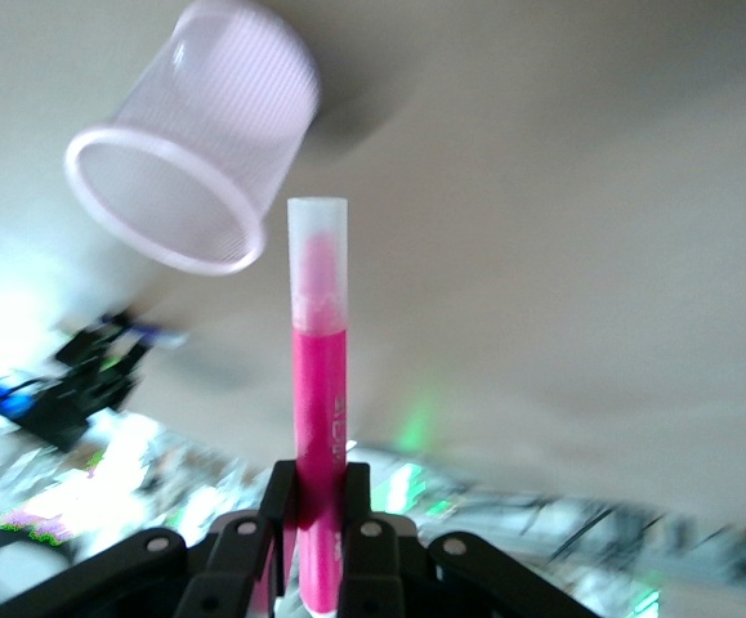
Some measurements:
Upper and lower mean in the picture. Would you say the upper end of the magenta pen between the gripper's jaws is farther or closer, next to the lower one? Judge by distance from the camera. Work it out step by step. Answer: Ends: upper (x=317, y=197); lower (x=323, y=615)
Axis, lower to upper (right, down, forward): (0.01, -0.98, -0.18)
Result: closer
